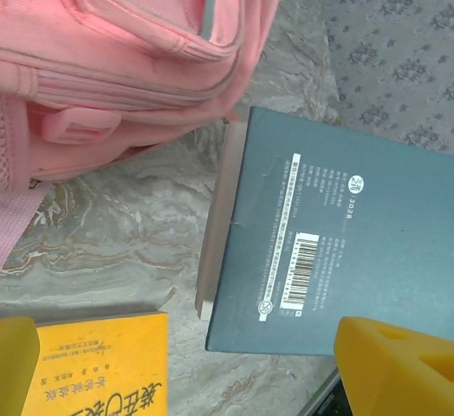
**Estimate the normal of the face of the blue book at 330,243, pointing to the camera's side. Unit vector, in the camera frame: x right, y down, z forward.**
[0.34, 0.11, -0.93]

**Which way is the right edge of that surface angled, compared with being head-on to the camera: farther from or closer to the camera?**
Farther.

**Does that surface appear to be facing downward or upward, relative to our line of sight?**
Down.

